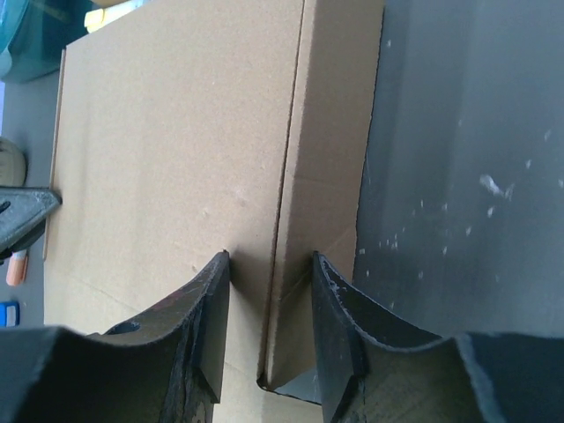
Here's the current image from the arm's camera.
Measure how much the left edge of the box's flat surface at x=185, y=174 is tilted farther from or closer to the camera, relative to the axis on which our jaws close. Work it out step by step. Normal (right, down, forward): (-0.62, -0.06, -0.78)
Line between the fingertips: (1.00, 0.01, 0.01)
Result: 39 degrees farther.
